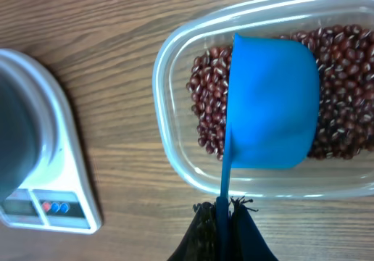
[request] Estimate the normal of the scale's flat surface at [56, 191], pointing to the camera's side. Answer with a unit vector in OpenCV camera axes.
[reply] x=-0.38, y=0.33, z=-0.86
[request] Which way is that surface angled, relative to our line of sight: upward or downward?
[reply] Downward.
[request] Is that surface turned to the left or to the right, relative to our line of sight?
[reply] To the left.
